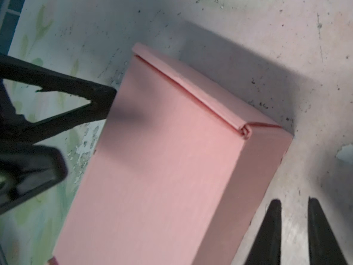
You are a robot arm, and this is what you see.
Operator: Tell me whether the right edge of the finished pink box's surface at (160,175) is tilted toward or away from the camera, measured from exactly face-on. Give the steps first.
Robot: Normal (right, down, forward): [-0.77, 0.01, -0.63]
Result: toward
